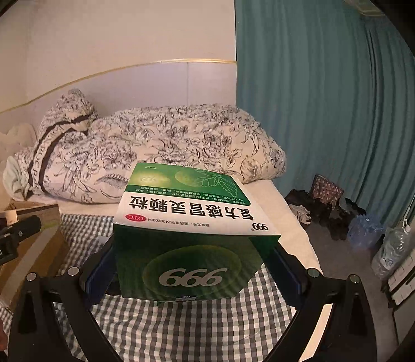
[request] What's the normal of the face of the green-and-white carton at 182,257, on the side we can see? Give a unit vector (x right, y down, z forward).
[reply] [0.20, 0.42, -0.88]
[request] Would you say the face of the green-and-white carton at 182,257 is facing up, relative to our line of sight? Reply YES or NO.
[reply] NO
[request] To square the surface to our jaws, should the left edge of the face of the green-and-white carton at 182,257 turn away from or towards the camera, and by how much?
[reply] Turn it away from the camera by 8 deg
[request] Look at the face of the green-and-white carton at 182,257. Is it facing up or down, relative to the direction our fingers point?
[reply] Down
